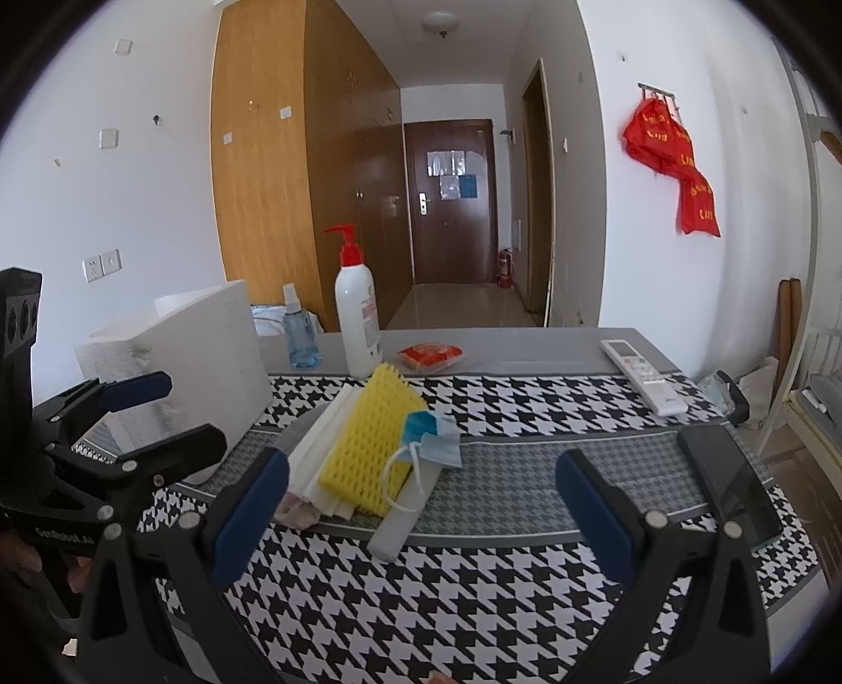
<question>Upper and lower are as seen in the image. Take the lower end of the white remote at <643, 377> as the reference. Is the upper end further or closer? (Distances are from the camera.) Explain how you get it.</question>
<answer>Ends: upper <605, 336>; lower <679, 420>
Axis, lower to upper (right, down, forward): [0.09, -0.41, 0.91]
Result: further</answer>
